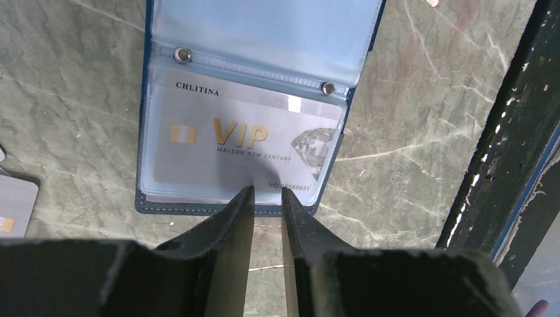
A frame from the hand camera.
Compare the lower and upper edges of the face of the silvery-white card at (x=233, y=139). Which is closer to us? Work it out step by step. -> Normal (right, down, forward): [0.27, 0.41, -0.87]
Result: The upper edge.
